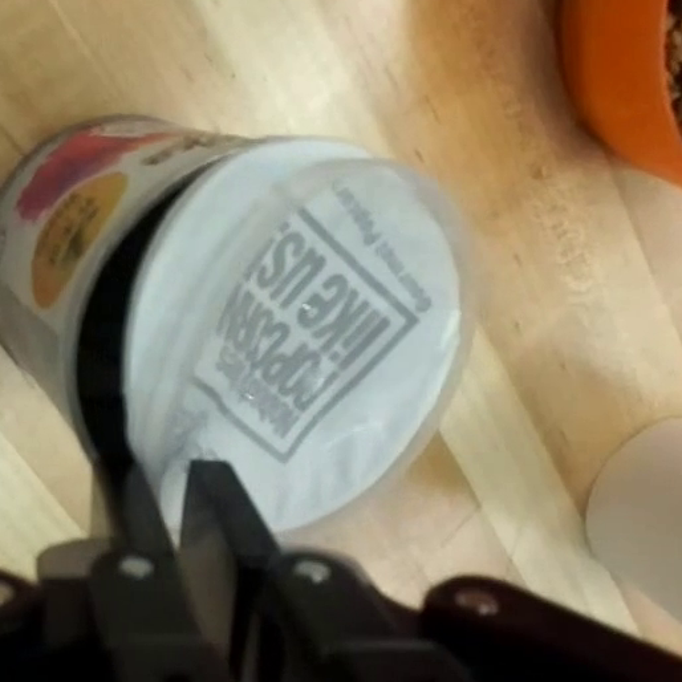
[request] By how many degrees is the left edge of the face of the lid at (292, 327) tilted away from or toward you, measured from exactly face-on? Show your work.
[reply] Normal (right, down, forward): [0.50, 0.26, -0.82]
Result: toward me by 29 deg
